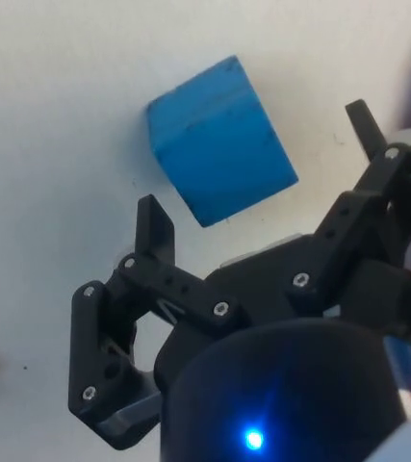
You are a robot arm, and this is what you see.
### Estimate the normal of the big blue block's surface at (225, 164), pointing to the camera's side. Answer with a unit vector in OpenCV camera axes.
x=0.07, y=0.58, z=-0.81

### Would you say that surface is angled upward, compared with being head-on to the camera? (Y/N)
N

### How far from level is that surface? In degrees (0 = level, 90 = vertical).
4°.

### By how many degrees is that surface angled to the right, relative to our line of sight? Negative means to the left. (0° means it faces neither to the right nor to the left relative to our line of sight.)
6

